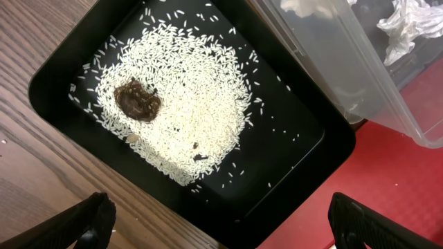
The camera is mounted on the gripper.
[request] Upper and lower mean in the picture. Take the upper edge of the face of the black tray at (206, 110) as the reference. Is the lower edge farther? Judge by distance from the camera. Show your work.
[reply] Normal (right, down, forward): (0.16, 0.24, -0.96)
Result: yes
